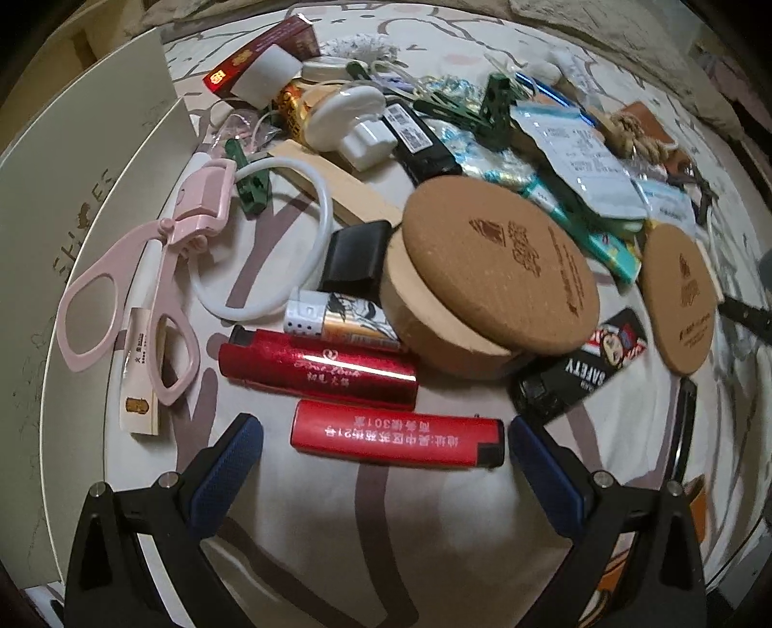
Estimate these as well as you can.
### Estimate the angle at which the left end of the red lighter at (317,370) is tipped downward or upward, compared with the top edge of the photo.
12° up

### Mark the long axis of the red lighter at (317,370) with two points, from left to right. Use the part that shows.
(219,347) and (417,389)

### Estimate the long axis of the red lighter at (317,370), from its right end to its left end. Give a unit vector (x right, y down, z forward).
x=-0.98, y=-0.19, z=0.00

